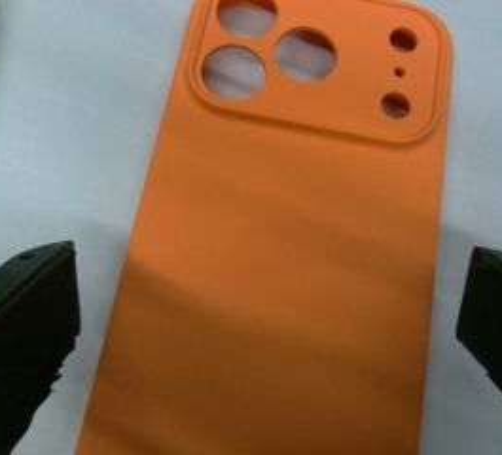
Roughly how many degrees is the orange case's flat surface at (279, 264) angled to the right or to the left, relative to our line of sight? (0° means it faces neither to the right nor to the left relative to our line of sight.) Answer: 8 deg right
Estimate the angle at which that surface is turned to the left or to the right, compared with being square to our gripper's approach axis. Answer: 0 deg
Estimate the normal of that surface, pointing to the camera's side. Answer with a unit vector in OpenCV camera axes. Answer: [0.06, -0.15, -0.99]
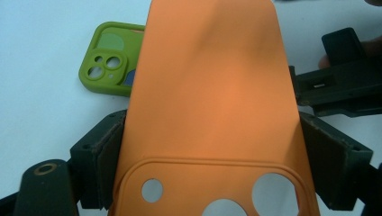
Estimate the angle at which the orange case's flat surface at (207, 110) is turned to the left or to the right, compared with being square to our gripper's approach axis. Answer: 2 deg right
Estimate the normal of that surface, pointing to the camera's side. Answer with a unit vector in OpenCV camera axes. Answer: [0.02, -0.40, -0.92]
